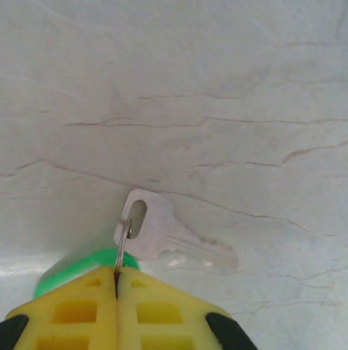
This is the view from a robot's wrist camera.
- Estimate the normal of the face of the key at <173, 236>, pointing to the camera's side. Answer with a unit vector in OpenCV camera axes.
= x=0.21, y=0.20, z=-0.96
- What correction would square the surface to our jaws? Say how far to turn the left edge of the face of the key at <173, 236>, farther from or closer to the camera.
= Turn it farther from the camera by 1°.
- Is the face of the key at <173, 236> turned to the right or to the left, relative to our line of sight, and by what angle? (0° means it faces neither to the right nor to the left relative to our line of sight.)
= Right by 12°.
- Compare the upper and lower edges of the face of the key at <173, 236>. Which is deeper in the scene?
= Lower.
